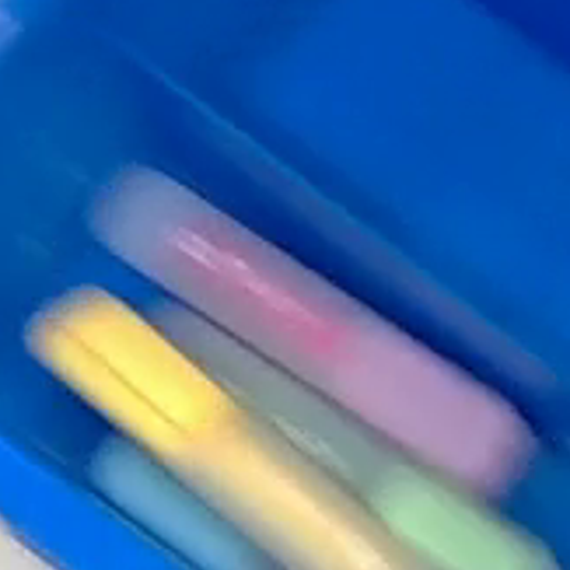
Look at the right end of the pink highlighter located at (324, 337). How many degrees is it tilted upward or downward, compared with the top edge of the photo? 34 degrees down
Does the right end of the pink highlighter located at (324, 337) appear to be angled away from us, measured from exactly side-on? No
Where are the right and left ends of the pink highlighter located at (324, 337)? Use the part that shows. (522, 469) and (105, 191)
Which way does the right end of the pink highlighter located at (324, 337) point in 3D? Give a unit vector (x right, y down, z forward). [0.75, 0.48, -0.45]
